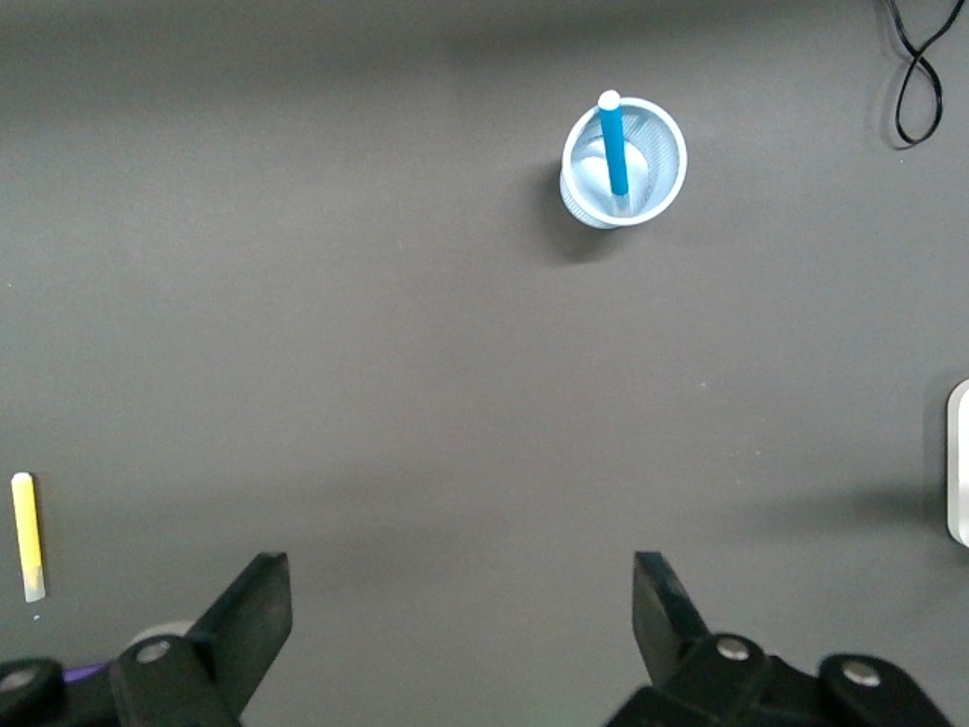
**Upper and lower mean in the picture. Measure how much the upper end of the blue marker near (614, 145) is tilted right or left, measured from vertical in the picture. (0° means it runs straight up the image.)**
Left by 7 degrees

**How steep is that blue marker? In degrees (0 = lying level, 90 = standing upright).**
55 degrees

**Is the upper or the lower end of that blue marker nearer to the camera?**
The upper end

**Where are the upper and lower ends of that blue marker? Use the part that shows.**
(608, 91) and (620, 196)

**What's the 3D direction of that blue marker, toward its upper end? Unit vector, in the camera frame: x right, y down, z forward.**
[-0.28, -0.40, -0.87]

